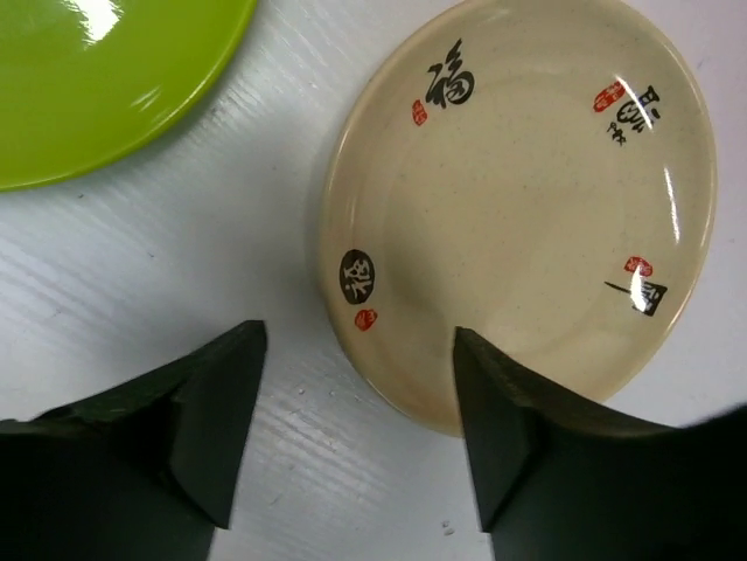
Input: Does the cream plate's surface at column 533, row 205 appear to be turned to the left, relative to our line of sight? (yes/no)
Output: No.
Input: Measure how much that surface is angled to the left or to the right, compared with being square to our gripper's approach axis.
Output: Right by 19 degrees.
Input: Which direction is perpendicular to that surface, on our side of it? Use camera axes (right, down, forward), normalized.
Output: [0.27, 0.24, -0.93]
